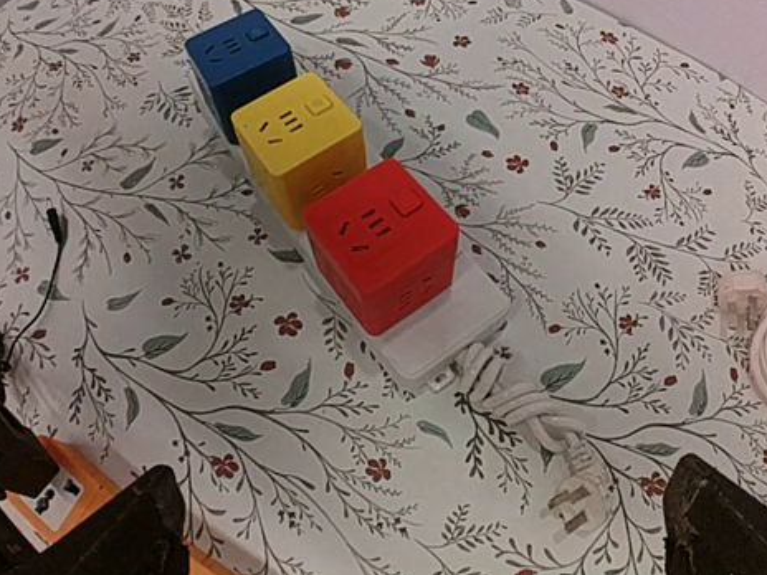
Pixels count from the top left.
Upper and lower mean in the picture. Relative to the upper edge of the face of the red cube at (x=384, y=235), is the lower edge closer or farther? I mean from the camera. Closer.
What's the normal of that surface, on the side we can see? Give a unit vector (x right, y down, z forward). [-0.05, -0.40, -0.92]
